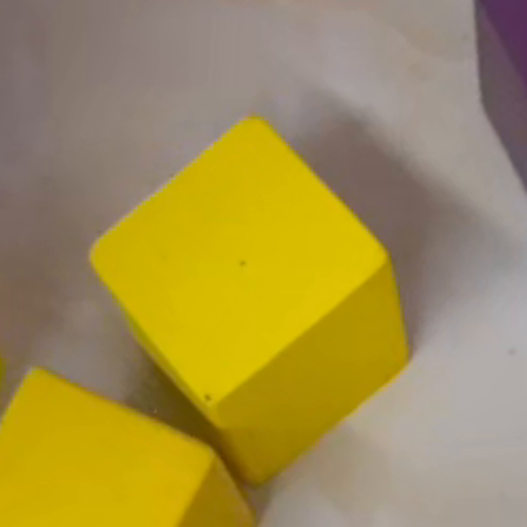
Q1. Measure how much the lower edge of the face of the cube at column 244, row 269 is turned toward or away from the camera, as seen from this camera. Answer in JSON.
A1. {"direction": "toward", "degrees": 28}

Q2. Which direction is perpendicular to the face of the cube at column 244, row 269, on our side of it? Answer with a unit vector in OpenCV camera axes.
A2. [-0.19, -0.46, -0.87]

